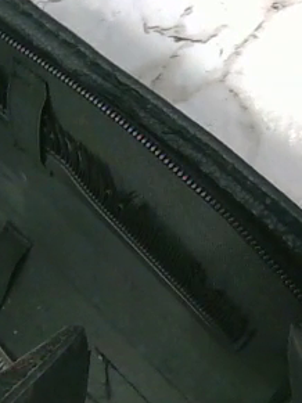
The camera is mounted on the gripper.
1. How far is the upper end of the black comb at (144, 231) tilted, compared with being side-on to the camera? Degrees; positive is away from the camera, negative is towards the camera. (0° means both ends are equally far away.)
9
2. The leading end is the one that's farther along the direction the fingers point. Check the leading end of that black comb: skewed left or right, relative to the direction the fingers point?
left
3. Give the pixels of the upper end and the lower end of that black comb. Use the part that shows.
(34, 115) and (247, 341)
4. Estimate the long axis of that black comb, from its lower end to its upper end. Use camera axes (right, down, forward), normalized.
x=-0.68, y=-0.71, z=0.17
